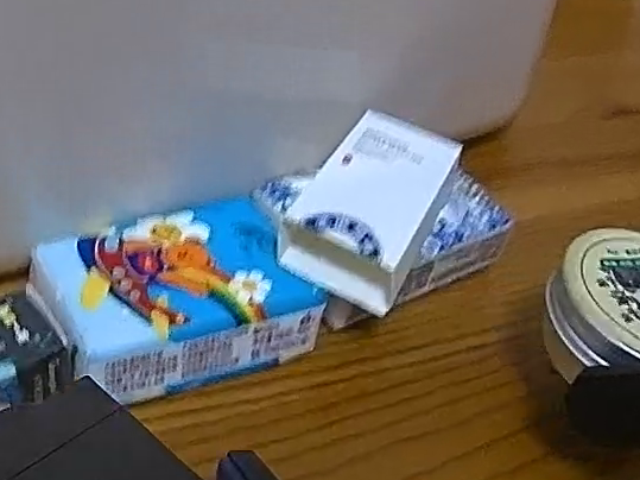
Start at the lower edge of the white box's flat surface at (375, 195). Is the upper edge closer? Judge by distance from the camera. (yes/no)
no
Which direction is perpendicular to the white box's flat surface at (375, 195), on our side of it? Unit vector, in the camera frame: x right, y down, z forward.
[0.19, -0.72, -0.67]
